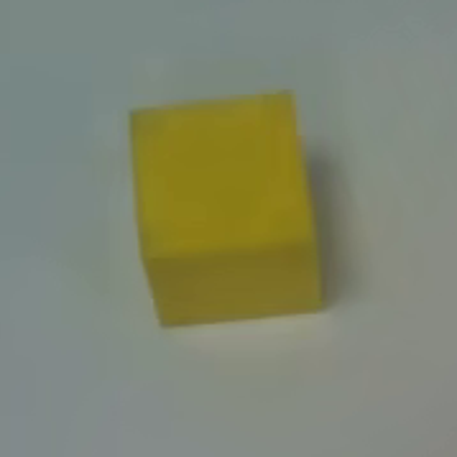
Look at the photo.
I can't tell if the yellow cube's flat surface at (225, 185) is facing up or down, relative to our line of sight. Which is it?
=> Up.
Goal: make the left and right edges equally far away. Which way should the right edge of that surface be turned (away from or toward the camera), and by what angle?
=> Turn it 5° away from the camera.
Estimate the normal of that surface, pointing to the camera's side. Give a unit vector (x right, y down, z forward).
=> (-0.08, -0.43, -0.90)
